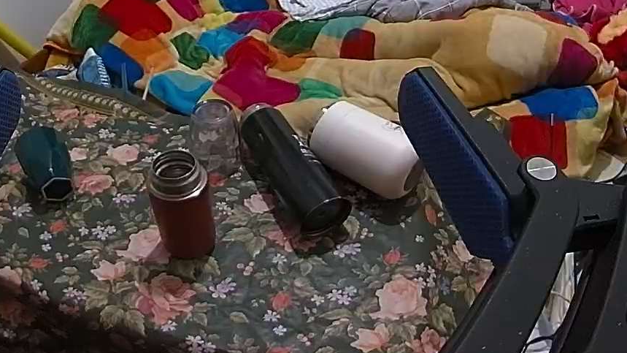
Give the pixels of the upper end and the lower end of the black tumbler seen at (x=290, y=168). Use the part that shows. (x=249, y=107) and (x=331, y=229)
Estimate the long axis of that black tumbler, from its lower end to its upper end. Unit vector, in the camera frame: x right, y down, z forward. (-0.45, -0.65, 0.61)
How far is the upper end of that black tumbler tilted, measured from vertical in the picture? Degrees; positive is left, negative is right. 34
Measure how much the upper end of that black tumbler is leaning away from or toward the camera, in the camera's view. Away by 42°.
